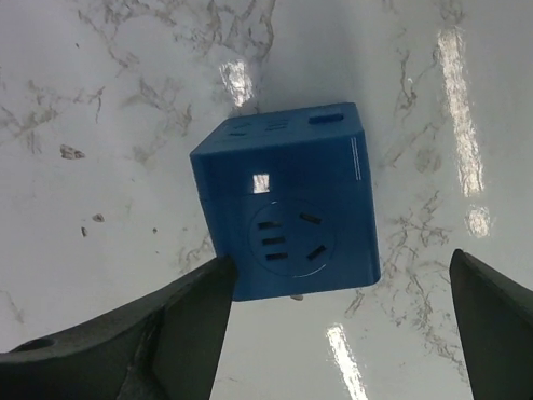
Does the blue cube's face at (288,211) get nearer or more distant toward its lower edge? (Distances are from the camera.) more distant
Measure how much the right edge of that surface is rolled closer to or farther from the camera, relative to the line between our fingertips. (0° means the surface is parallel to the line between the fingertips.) farther by 1 deg
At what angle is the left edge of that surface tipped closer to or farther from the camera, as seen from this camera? farther by 7 deg
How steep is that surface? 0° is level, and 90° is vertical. 3 deg
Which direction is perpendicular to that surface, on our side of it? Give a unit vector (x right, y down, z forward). [-0.16, 0.34, -0.93]
